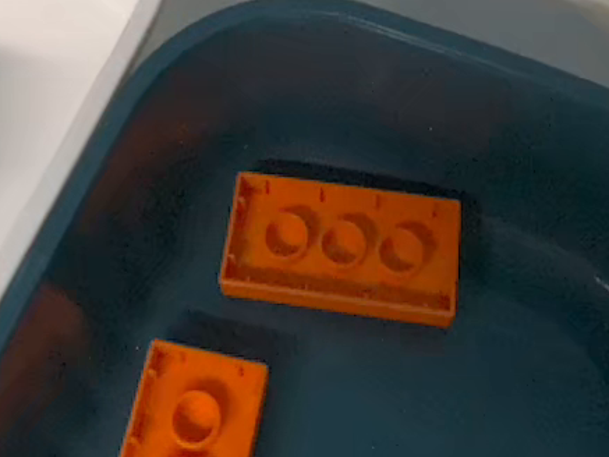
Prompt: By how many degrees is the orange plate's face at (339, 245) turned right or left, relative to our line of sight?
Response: 0°

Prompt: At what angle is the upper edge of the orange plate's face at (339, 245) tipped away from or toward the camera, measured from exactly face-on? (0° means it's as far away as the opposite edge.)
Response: 12° away

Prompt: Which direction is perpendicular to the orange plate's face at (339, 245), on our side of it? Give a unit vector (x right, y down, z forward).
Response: [-0.04, -0.23, -0.97]

